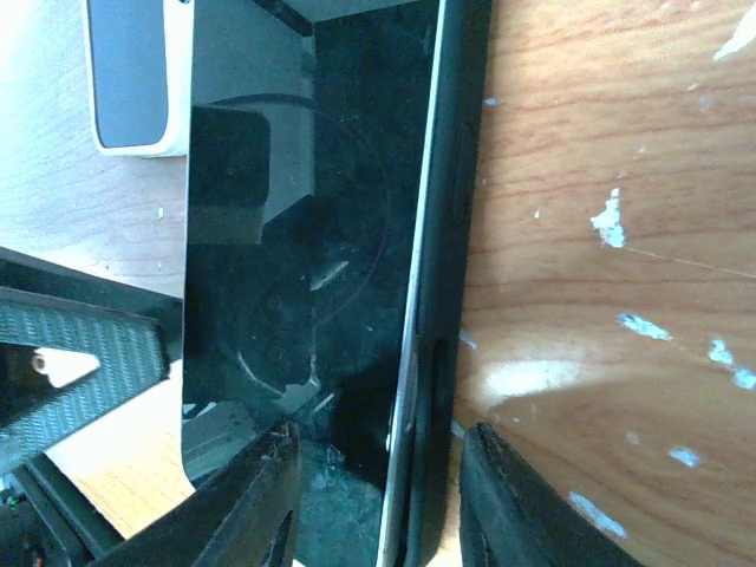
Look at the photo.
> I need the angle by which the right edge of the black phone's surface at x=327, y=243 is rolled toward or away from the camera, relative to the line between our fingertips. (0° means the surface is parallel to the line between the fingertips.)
33 degrees toward
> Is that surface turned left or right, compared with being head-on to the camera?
left
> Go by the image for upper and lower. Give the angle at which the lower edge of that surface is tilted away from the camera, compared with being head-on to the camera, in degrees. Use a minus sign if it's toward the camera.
2
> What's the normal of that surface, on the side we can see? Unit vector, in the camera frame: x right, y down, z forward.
(-0.56, 0.09, -0.82)
